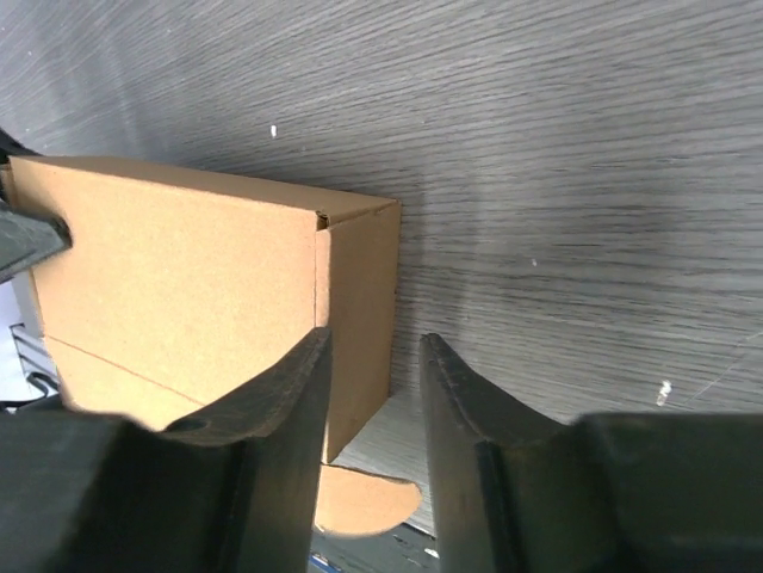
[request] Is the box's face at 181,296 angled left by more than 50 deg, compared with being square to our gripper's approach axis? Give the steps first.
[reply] Normal (right, down, forward): (-0.48, 0.29, -0.83)
Fingers: (0.01, -0.77, 0.64)
Result: No.
